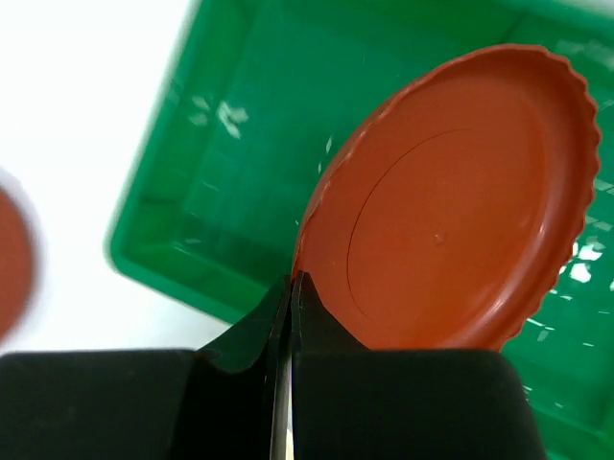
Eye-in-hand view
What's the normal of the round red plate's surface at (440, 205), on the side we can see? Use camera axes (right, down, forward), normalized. (0.32, 0.28, -0.90)
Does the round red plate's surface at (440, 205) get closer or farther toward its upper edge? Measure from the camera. closer
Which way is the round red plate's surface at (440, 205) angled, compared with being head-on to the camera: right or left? right
